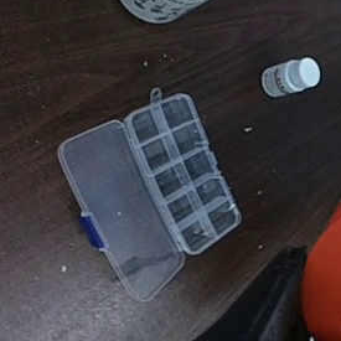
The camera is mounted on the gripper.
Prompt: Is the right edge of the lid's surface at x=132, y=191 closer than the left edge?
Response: no

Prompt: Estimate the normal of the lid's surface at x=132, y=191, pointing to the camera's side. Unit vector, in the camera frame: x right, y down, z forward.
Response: [0.41, 0.03, -0.91]

